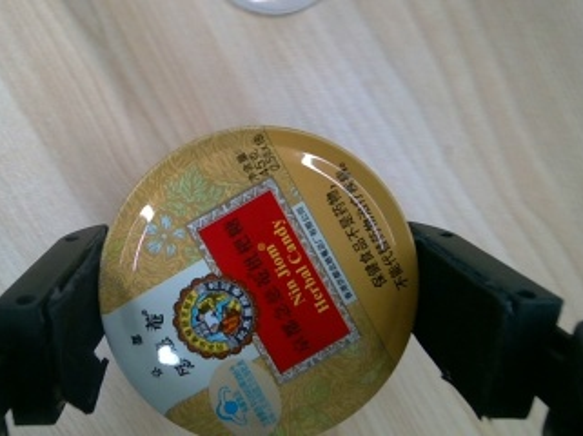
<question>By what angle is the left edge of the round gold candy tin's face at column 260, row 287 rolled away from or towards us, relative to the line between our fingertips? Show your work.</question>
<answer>Normal (right, down, forward): [0.20, 0.04, -0.98]
Line between the fingertips: [0.98, 0.01, 0.18]
Result: towards by 1 deg</answer>
